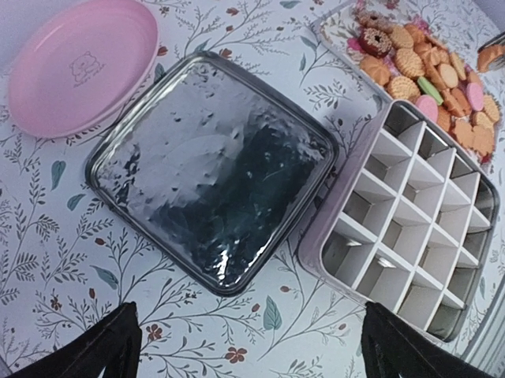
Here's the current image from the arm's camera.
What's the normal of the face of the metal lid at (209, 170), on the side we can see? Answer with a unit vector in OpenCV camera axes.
(0.10, -0.20, -0.97)
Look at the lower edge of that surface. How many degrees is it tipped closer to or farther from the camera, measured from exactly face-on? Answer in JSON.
{"direction": "closer", "degrees": 16}
